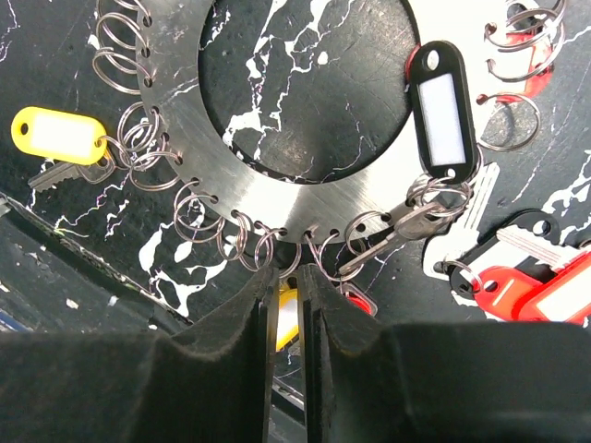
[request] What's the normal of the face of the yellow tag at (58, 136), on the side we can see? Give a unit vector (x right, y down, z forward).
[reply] (-0.12, 0.24, -0.96)
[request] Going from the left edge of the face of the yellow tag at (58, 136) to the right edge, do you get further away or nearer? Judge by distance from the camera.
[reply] nearer
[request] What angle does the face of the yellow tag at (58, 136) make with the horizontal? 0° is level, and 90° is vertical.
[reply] 7 degrees
